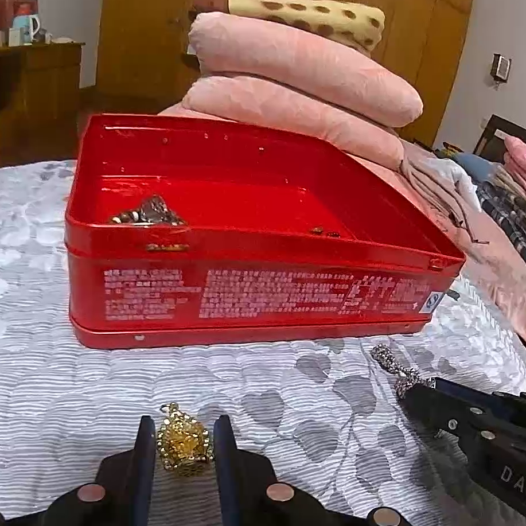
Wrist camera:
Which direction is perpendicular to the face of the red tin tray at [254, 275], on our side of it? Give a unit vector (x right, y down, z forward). (0.33, 0.58, -0.74)
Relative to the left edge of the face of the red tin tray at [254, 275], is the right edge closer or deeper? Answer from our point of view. deeper
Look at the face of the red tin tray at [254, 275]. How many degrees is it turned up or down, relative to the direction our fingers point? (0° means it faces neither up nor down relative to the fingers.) down by 32°
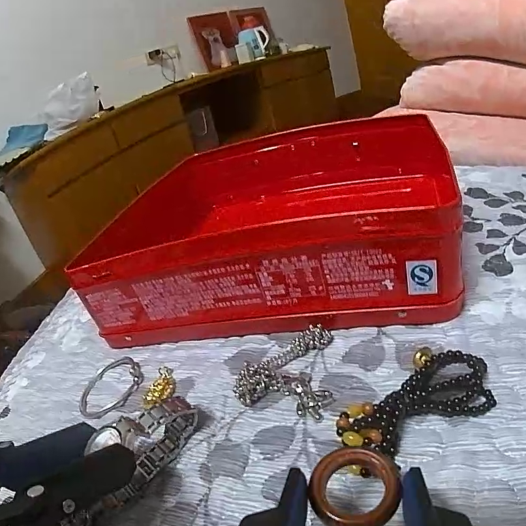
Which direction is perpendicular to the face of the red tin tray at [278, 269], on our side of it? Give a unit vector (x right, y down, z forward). (-0.25, 0.53, -0.81)
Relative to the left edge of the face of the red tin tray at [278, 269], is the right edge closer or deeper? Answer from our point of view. closer
